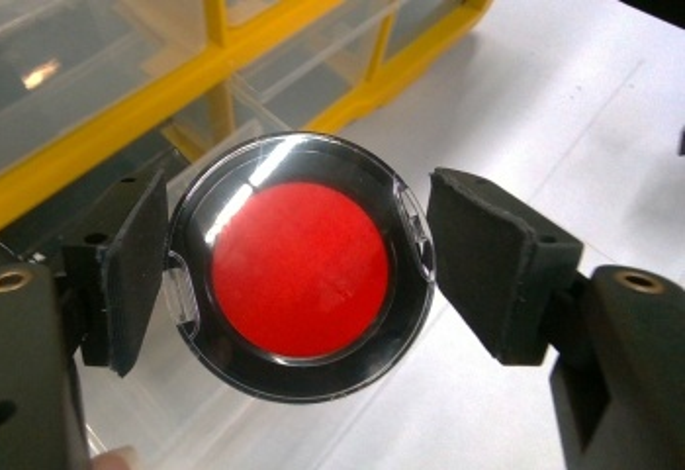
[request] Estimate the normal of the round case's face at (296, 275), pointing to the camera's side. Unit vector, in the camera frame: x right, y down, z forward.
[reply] (0.18, -0.17, -0.97)
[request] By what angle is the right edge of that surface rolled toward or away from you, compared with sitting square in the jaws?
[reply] Away by 1 deg.
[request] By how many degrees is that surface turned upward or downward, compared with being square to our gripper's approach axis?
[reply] Up by 27 deg.
